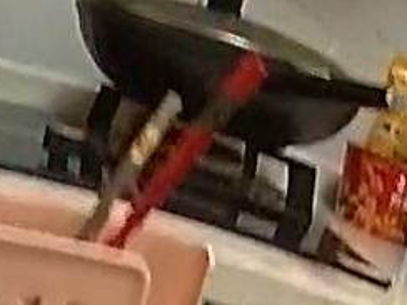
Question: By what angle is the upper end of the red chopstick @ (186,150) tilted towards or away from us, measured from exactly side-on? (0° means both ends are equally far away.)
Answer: 3 degrees away

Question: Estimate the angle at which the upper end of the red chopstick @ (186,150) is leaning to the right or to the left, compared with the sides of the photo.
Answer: 39 degrees right

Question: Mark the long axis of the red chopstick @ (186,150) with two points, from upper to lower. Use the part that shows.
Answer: (262,57) and (109,244)

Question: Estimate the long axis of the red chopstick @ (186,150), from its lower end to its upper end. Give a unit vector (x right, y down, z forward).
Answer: x=0.63, y=-0.77, z=0.05

